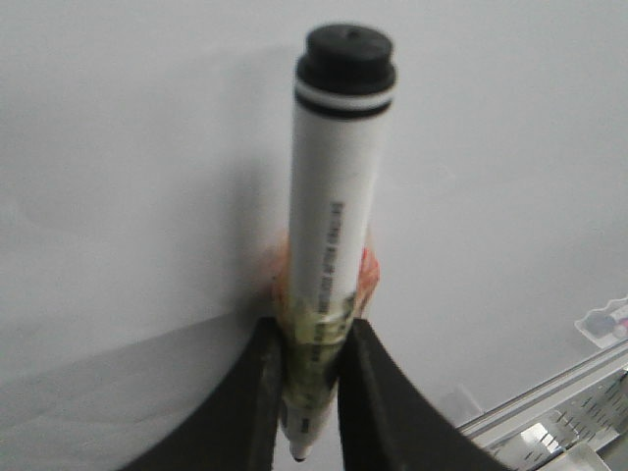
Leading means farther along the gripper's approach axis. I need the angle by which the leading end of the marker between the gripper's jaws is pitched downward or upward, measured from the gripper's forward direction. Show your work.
Ends: lower column 299, row 460; upper column 350, row 24
Axis, upper to lower (right, down, forward): x=-0.08, y=0.78, z=0.62
Fingers: x=-0.01, y=-0.39, z=0.92
Result: Down by 74 deg
